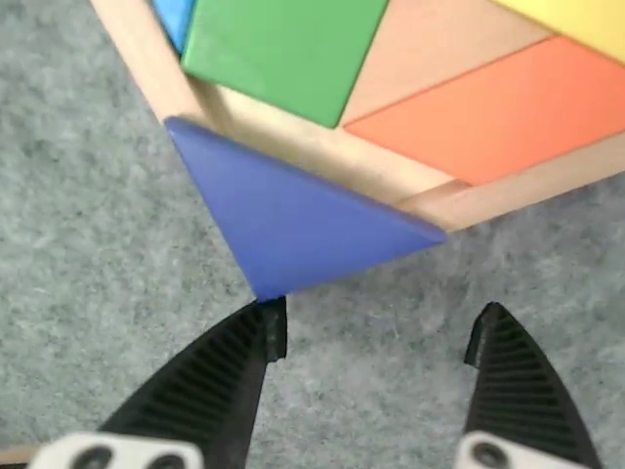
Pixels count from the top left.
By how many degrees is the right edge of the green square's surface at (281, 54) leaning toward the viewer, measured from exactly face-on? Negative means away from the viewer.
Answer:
4
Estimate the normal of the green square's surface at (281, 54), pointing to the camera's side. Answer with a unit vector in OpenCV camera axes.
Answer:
(0.00, 0.44, -0.90)
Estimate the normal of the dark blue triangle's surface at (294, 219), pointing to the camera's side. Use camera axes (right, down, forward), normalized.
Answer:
(-0.02, 0.54, -0.84)
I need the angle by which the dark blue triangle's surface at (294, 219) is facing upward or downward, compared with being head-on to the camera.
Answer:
Down by 31 deg.
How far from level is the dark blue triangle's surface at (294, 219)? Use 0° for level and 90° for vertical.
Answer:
8 deg.
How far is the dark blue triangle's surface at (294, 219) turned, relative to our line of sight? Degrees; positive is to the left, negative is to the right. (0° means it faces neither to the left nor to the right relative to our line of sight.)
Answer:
4
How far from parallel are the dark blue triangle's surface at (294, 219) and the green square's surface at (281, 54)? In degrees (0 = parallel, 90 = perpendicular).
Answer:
7 deg.
